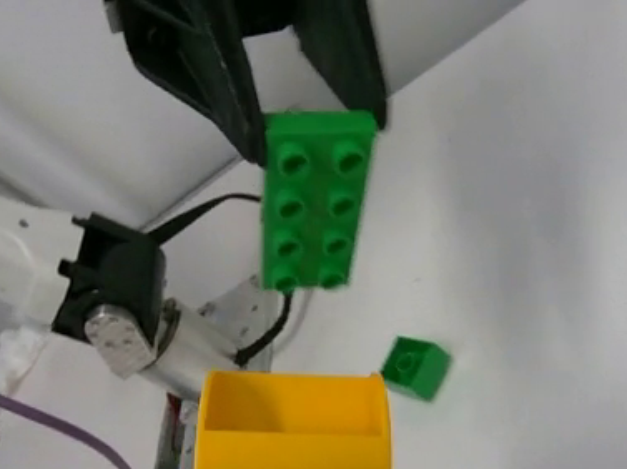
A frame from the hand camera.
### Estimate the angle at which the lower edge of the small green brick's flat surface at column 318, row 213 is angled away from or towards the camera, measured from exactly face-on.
31° away from the camera

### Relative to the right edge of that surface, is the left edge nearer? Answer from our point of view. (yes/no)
yes

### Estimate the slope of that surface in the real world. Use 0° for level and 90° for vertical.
90°

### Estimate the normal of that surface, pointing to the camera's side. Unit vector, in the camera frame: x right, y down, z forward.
x=0.17, y=0.54, z=-0.83

